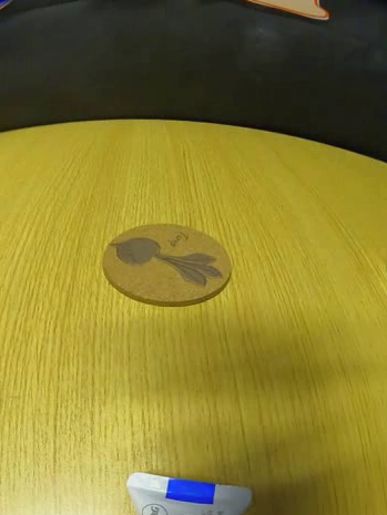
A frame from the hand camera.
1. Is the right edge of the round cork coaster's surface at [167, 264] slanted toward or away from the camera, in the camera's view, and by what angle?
6° away from the camera.
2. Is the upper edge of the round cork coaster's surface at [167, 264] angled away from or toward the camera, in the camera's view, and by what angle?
46° away from the camera.
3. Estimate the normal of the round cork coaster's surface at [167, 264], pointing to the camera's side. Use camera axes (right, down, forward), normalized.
x=0.13, y=-0.74, z=-0.67
